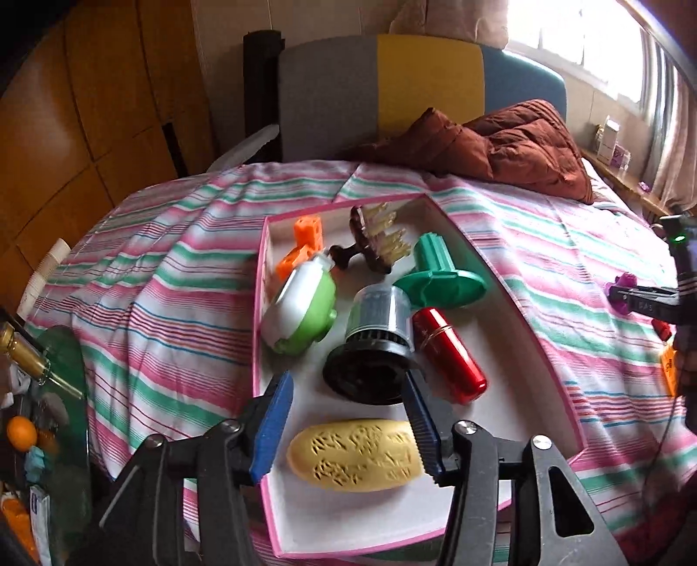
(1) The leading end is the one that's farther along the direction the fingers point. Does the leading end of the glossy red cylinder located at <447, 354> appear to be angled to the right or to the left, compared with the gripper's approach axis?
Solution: Left
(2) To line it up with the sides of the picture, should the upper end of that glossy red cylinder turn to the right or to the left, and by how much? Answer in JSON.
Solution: {"turn": "right", "degrees": 33}
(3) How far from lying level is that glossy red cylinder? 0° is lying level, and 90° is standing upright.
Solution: 2 degrees
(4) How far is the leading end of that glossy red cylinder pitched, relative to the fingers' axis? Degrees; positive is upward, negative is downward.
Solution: 35
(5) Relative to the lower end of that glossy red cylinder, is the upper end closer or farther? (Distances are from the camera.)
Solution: Farther
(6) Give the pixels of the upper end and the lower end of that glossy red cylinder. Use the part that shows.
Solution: <418, 311> and <475, 399>
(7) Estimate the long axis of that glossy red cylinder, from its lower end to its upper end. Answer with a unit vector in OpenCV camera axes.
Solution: (-0.38, -0.67, 0.63)
